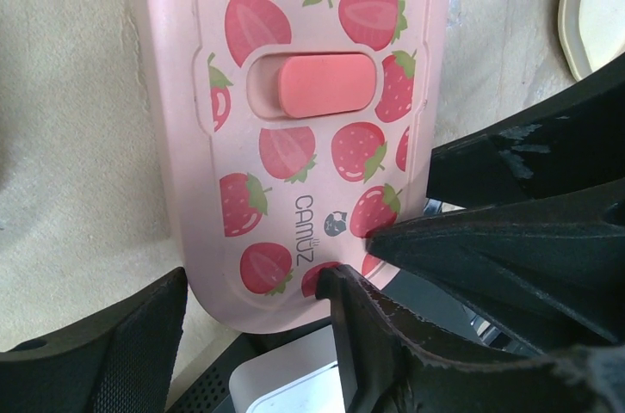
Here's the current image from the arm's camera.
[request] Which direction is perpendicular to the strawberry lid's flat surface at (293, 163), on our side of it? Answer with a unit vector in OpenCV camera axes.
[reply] x=0.47, y=0.32, z=-0.82
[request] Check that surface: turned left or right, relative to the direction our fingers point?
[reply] Right
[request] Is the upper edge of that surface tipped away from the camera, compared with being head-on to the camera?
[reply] No
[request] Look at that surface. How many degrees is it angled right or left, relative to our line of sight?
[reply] Right by 26 degrees
